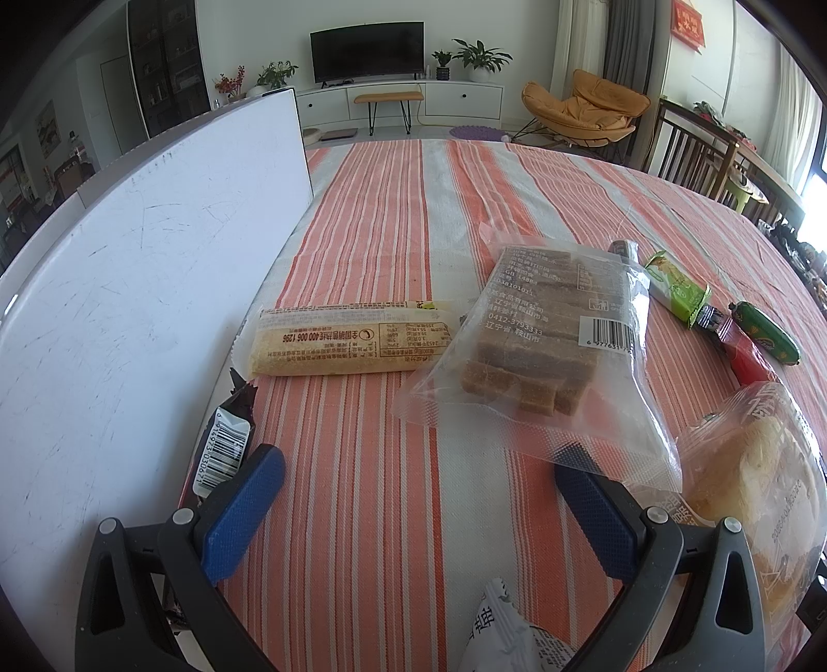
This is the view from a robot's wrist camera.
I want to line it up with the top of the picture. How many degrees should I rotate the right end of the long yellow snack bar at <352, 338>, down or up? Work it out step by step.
Ends: right <458, 332>; left <248, 346>
Result: turn it down by 4 degrees
